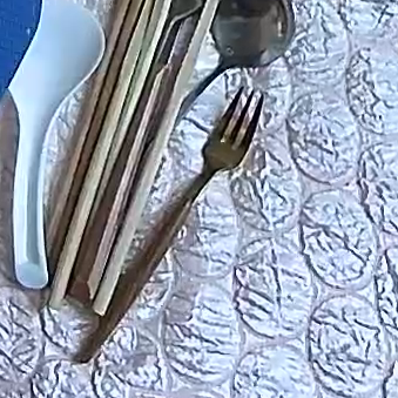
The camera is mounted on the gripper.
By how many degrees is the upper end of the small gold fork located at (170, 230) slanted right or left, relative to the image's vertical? right by 34°
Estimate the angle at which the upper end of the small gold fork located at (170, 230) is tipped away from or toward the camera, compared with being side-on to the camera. away from the camera by 4°
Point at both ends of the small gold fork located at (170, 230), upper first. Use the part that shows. (259, 92) and (77, 362)
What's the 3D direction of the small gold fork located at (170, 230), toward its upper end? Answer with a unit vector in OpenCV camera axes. [0.52, -0.84, 0.13]
